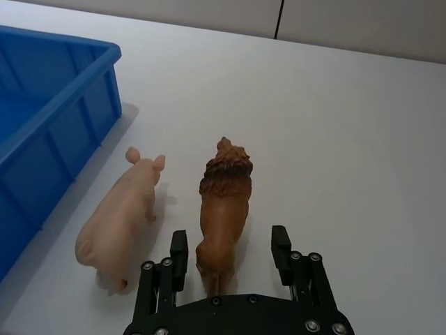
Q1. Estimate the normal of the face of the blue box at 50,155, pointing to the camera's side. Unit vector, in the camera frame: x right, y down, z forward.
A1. (0.97, 0.23, 0.03)

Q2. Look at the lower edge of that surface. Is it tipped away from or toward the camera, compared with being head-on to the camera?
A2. away from the camera

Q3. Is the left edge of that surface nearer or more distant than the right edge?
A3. nearer

